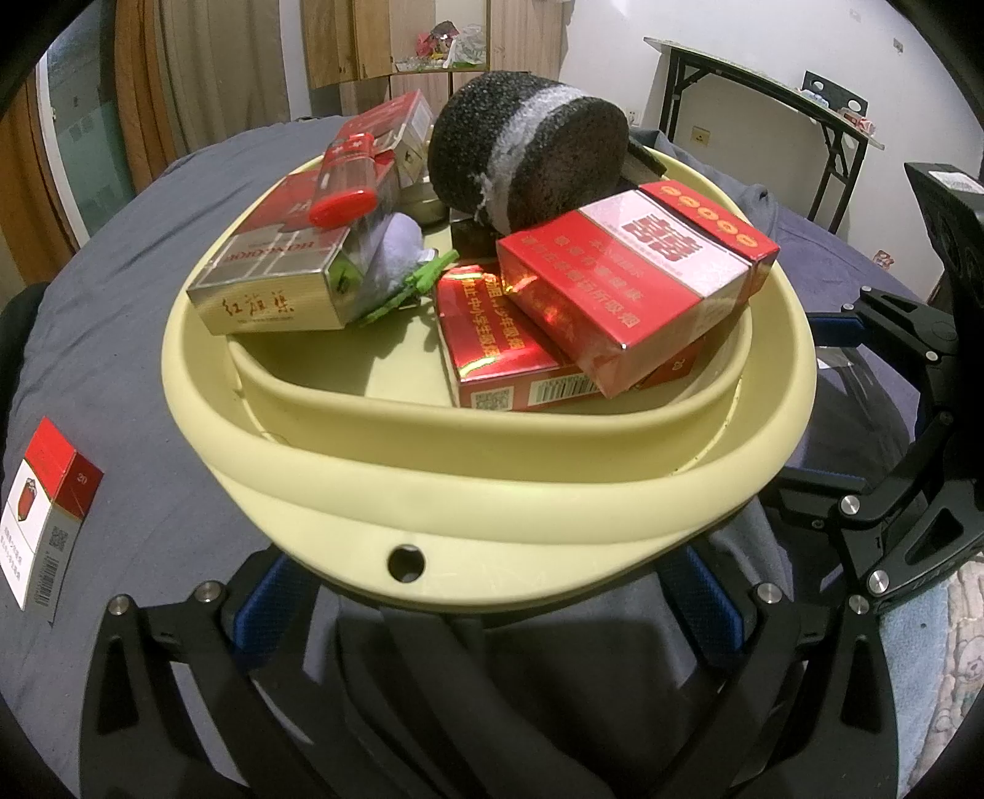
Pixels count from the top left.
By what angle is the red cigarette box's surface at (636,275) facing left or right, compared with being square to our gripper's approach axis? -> left by 6 degrees
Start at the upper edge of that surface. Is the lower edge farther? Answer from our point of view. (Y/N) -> N
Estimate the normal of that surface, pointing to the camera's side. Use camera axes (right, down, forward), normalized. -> x=-0.05, y=-0.50, z=-0.86
